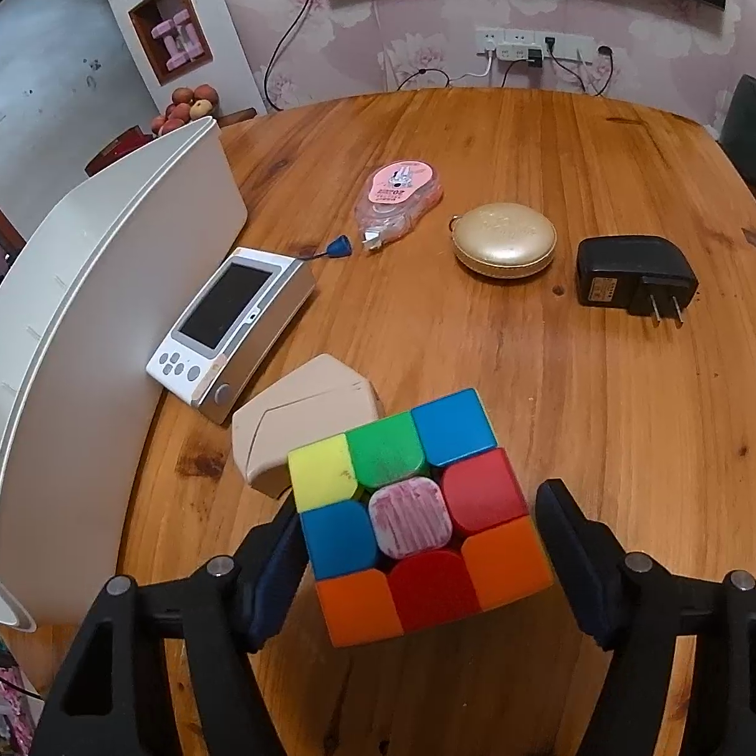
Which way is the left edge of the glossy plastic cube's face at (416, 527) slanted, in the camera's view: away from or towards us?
Away from us
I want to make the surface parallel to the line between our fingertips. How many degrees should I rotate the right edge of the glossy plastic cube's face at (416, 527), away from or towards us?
Turn it away from us by 7 degrees
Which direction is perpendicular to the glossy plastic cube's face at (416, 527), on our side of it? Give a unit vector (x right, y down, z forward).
x=-0.24, y=-0.47, z=-0.85
